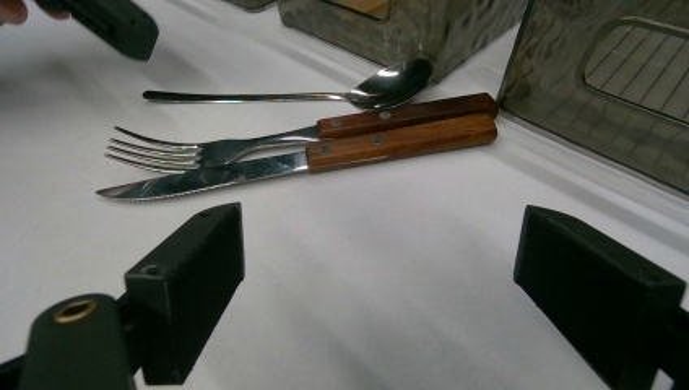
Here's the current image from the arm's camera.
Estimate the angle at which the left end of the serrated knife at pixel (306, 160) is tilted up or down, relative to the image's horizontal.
11° down
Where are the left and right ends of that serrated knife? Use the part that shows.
(98, 200) and (495, 125)
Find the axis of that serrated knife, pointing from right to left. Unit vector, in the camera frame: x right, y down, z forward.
(-0.98, 0.19, -0.02)
